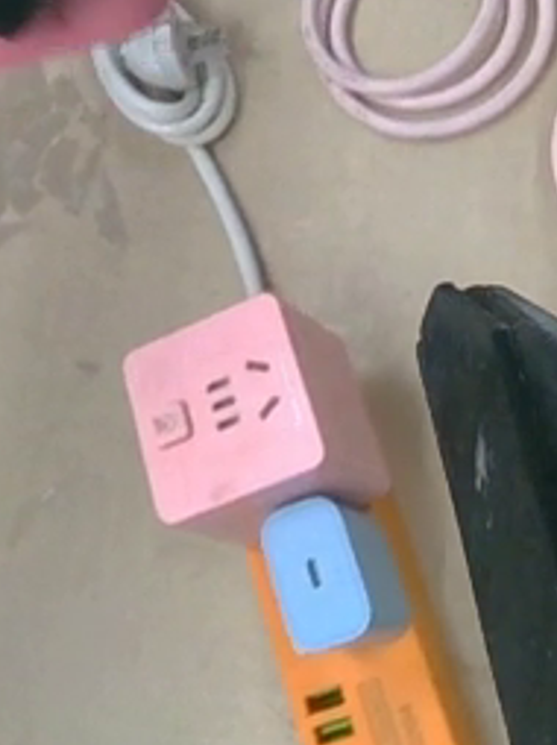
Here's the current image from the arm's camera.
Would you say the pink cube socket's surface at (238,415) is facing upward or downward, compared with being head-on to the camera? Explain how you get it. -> Normal (right, down, forward): x=-0.40, y=-0.21, z=-0.89
Result: up
